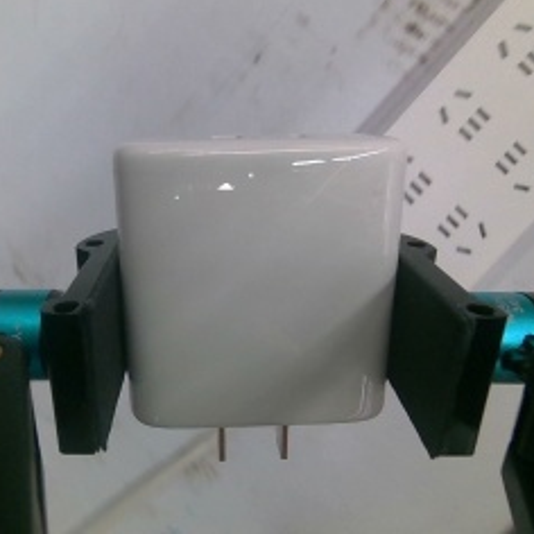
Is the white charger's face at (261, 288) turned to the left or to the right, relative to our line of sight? To the right.
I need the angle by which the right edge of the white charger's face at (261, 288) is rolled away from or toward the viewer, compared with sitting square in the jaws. Away from the viewer by 2 deg.
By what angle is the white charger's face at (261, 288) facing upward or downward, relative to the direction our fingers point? Upward by 1 deg.
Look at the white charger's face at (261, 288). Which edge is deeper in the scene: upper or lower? The lower edge.
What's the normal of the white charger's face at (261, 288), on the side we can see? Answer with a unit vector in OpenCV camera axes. x=0.15, y=0.29, z=-0.94
